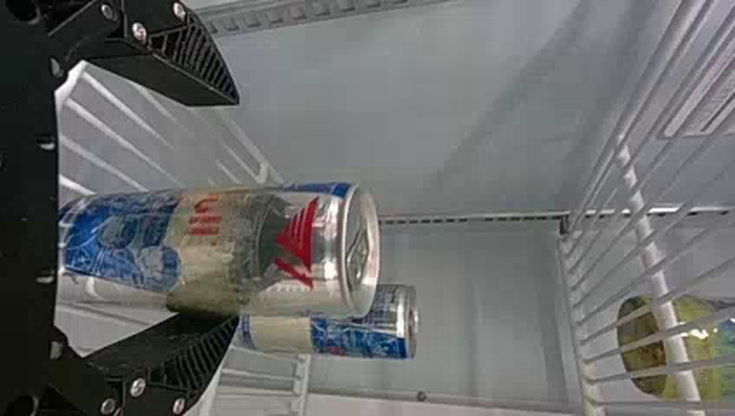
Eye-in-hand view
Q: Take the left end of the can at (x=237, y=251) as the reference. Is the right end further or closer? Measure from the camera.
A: closer
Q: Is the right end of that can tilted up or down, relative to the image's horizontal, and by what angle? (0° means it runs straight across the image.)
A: 0°
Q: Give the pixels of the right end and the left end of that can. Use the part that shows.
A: (x=378, y=251) and (x=55, y=252)
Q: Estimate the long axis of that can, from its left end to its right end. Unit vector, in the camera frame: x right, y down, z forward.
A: [0.96, -0.03, -0.27]
